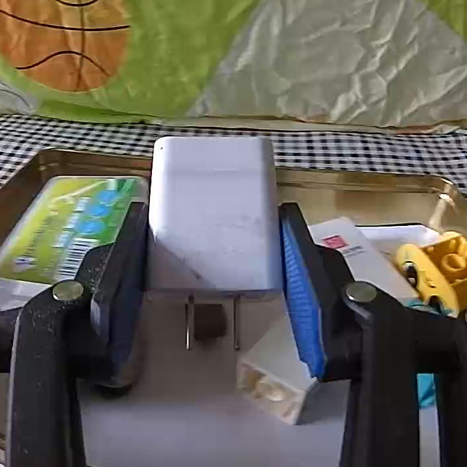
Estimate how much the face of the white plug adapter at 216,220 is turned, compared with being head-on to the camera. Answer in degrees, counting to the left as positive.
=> 0
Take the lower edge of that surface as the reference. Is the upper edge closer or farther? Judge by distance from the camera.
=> Farther
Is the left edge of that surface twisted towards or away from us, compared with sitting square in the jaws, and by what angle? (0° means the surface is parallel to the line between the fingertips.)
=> 1° away from us
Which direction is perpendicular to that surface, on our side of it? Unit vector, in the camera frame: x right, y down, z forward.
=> x=0.04, y=-0.28, z=-0.96
